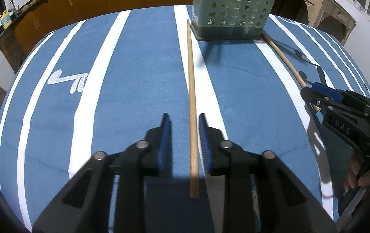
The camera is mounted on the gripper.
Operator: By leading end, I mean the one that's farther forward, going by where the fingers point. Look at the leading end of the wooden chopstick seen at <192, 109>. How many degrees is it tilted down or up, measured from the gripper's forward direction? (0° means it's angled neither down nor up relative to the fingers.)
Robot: Up by 36°
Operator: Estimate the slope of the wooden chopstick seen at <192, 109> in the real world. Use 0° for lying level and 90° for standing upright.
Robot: 0°
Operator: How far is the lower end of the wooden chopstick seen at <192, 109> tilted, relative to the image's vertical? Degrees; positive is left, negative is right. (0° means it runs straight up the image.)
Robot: -2
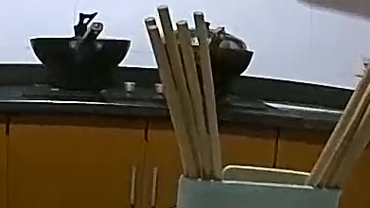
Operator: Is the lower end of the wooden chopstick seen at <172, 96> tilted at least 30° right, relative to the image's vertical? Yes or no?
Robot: No
